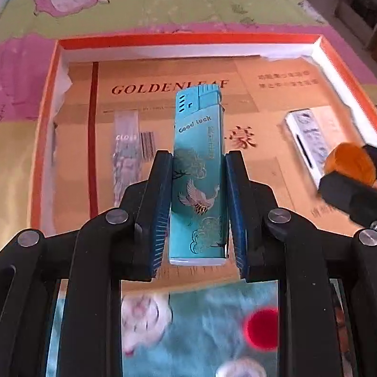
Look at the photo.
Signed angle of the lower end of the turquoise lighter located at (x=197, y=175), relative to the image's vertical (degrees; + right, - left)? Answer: 0
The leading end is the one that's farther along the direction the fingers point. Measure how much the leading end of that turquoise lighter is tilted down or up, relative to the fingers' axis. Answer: Up by 39 degrees.
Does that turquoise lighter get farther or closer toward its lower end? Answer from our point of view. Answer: Closer.
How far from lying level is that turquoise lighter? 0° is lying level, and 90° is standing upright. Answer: 10 degrees.
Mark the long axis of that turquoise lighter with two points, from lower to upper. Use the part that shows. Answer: (x=198, y=265) and (x=197, y=84)
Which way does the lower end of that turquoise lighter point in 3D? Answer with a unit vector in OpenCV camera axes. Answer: [-0.01, 0.97, -0.26]
